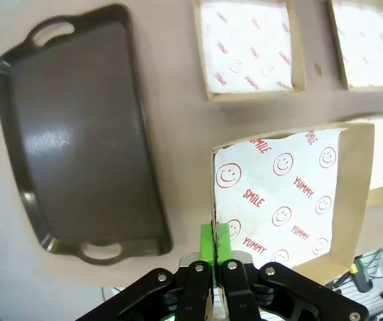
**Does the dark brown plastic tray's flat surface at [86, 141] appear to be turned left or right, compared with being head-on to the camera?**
left

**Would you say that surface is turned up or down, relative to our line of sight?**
down

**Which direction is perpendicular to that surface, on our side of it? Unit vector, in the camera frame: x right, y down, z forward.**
x=-0.09, y=0.27, z=-0.96

